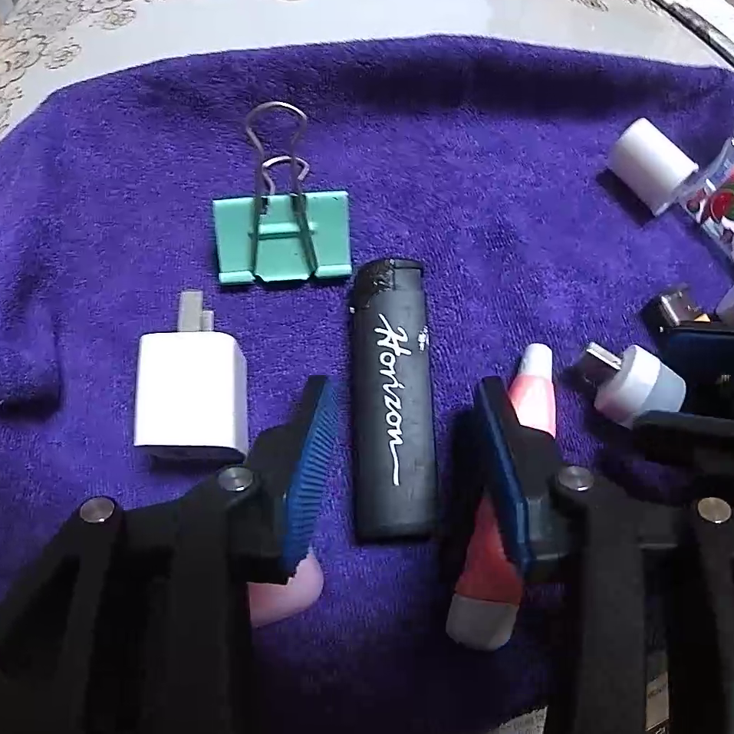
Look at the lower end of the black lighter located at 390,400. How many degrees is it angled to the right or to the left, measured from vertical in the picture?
1° right
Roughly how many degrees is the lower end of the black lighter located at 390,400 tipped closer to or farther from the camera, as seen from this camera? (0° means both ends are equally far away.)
13° closer
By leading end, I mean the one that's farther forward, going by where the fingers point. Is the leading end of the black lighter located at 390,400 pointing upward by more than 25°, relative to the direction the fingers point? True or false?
true
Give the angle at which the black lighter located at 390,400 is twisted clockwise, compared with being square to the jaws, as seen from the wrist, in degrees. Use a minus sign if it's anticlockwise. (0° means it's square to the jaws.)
-2
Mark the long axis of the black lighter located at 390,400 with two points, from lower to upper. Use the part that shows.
393,540 and 389,258
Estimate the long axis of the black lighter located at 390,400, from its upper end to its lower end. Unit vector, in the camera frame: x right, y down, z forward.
x=-0.01, y=0.96, z=-0.28
